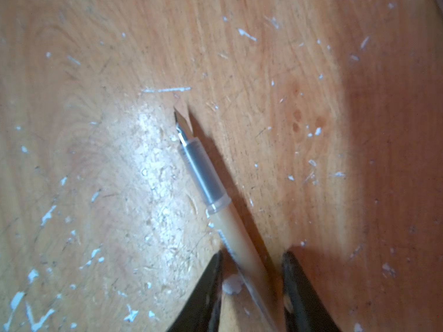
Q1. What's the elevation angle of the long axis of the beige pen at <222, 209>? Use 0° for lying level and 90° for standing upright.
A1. 0°

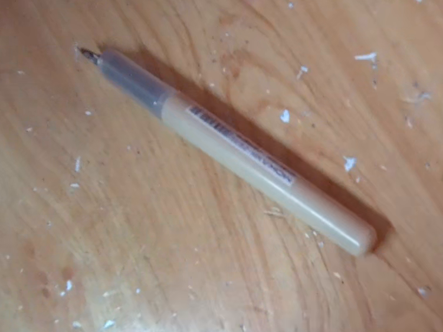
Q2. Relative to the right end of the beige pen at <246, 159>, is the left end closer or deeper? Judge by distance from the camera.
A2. Deeper

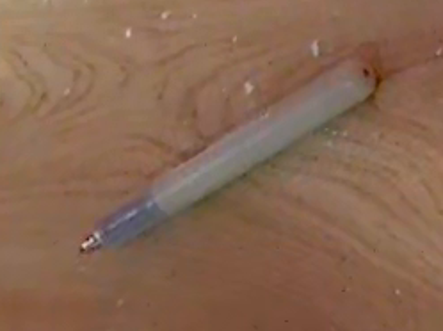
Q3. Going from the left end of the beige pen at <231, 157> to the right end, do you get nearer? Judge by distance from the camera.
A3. Yes

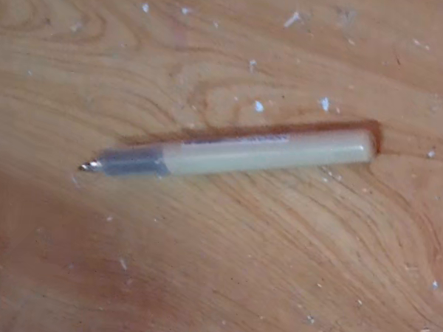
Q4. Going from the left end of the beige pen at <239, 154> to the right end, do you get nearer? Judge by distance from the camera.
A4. Yes

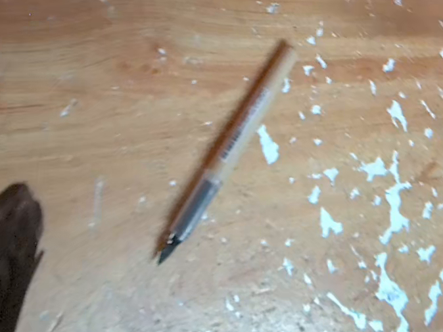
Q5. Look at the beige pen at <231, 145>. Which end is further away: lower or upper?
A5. Upper

